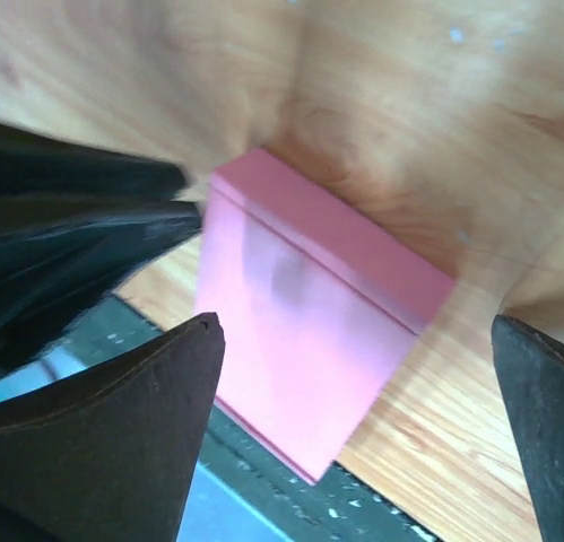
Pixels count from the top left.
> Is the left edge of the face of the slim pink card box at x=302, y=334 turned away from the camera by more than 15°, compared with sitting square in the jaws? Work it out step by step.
Normal (right, down, forward): (-0.61, 0.48, -0.63)
Line between the fingertips: (0.98, -0.01, -0.18)
Result: Yes.
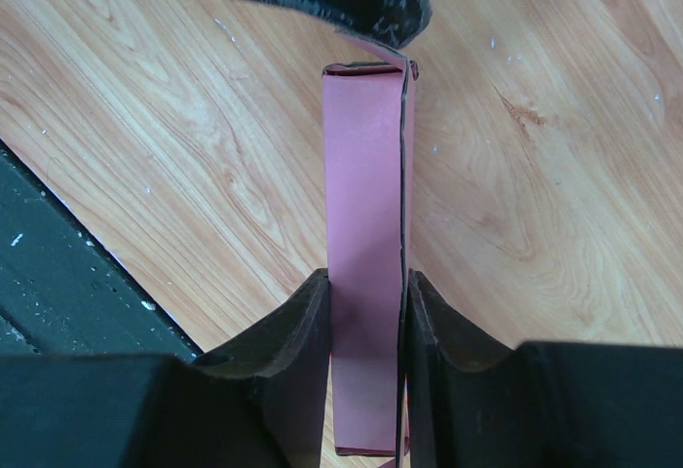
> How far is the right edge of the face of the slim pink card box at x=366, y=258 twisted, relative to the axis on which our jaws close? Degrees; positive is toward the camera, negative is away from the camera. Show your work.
Normal (right, down, forward): (-0.17, 0.27, -0.95)
Line between the fingertips: (1.00, -0.01, -0.07)
Result: 6
